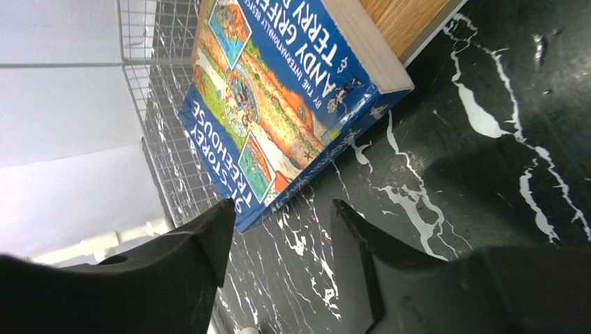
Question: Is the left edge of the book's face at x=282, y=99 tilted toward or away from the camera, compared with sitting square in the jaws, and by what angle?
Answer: 52° away

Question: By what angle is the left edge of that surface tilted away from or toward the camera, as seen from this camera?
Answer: 55° away

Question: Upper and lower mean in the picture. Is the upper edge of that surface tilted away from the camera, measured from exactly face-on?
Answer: no

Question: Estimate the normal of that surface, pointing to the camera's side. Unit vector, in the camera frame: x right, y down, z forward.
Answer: (-0.78, 0.26, -0.57)

